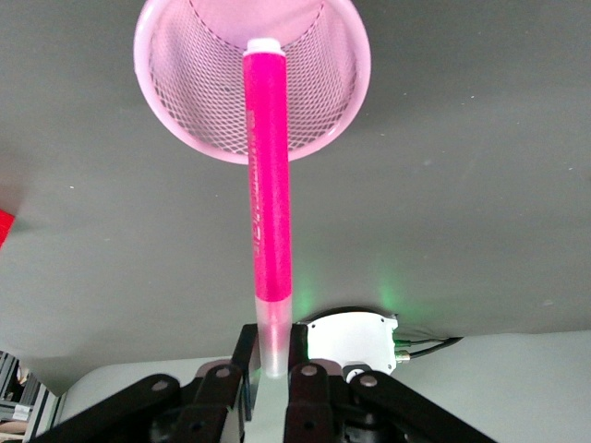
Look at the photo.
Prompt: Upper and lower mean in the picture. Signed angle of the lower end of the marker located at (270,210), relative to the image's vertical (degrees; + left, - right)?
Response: -3

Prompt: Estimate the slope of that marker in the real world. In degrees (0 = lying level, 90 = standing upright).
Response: 35 deg

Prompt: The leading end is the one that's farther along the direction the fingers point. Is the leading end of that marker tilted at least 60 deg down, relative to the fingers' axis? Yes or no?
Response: yes

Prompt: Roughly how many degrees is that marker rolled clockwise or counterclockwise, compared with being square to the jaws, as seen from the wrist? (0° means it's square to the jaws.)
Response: 0 deg

